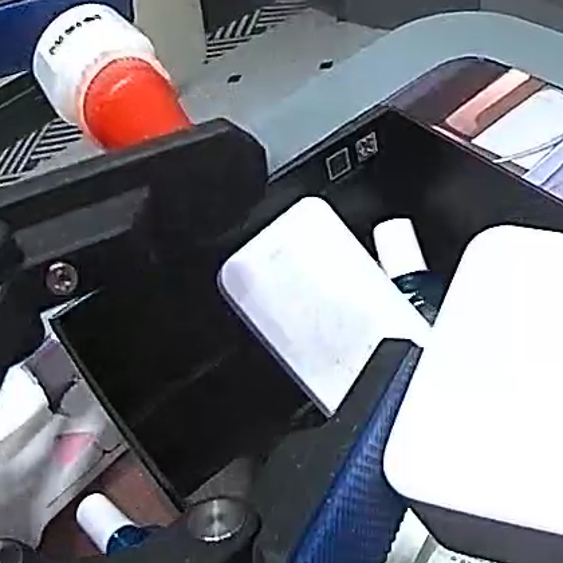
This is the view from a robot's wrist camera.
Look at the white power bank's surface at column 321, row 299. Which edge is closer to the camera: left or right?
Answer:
The left edge
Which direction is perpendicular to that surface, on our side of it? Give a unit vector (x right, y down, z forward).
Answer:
[0.13, -0.24, -0.96]
